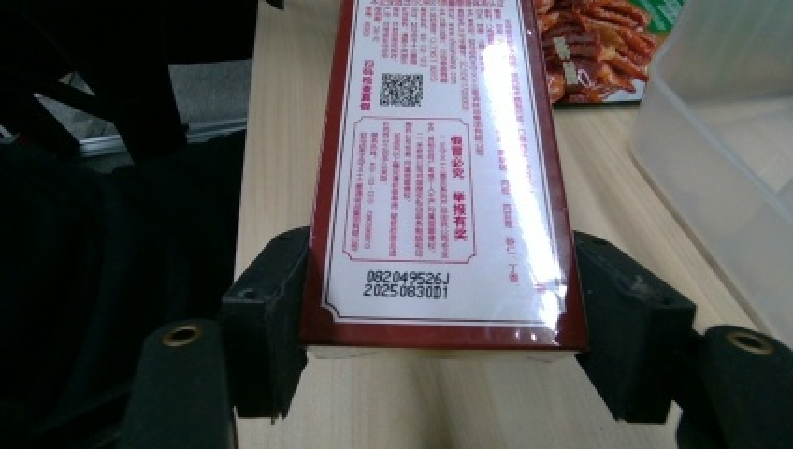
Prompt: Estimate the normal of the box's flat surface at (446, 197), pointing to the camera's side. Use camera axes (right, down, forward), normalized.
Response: (0.00, -0.44, -0.90)

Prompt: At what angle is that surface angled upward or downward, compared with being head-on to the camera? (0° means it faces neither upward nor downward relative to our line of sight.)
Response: upward by 30 degrees

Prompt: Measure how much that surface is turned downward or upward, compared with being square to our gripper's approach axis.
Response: upward by 44 degrees

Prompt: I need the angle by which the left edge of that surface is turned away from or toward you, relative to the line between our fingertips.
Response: 0 degrees

